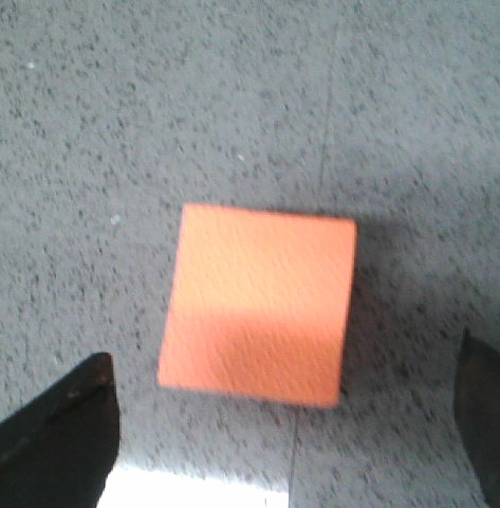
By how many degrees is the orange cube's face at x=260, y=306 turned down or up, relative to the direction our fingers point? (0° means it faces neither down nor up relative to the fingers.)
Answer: up by 35 deg
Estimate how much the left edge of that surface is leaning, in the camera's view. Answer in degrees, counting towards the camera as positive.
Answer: -5
